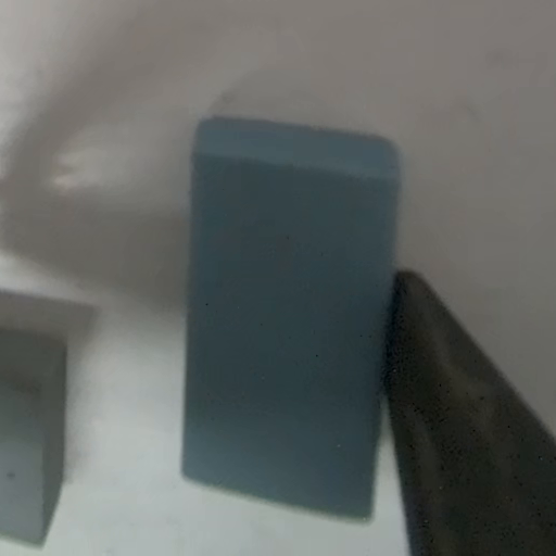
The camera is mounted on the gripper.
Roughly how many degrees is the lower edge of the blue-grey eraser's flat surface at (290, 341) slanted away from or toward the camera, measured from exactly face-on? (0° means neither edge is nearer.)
36 degrees away.
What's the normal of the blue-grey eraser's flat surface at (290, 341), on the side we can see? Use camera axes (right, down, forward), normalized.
[-0.06, 0.54, -0.84]
